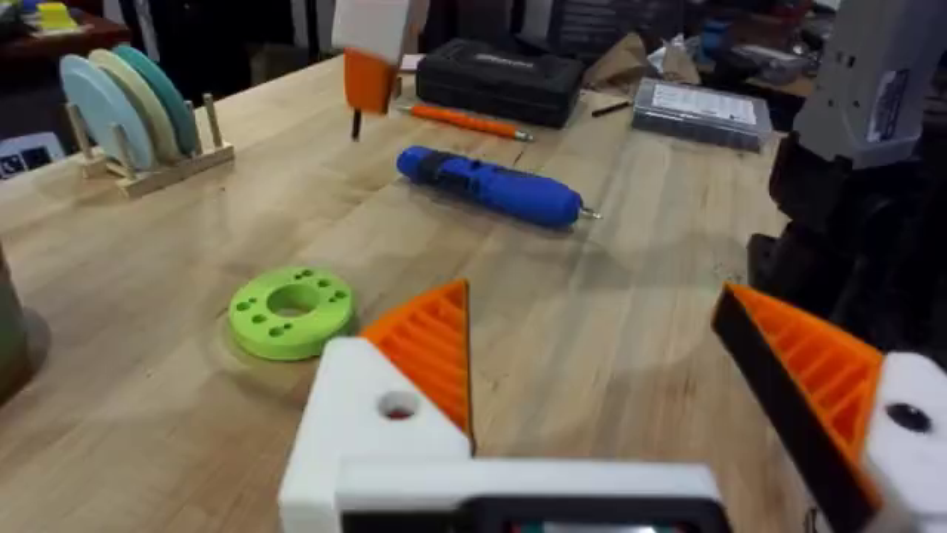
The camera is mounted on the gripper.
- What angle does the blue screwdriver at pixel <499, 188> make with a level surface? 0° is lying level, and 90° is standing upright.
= 2 deg.
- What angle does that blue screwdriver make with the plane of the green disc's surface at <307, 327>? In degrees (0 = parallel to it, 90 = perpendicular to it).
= 2 deg.
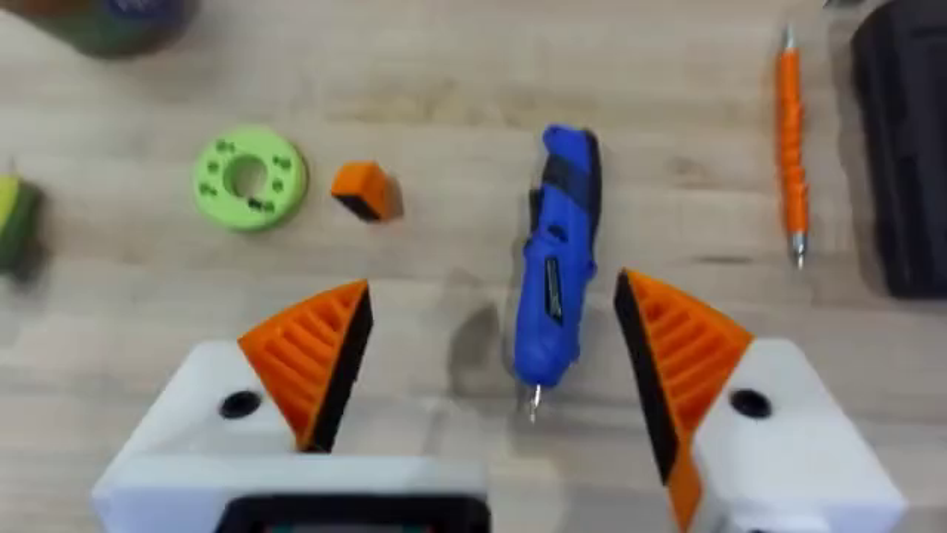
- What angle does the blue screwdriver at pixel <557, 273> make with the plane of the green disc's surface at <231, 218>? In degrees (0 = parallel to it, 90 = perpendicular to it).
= 2 deg.
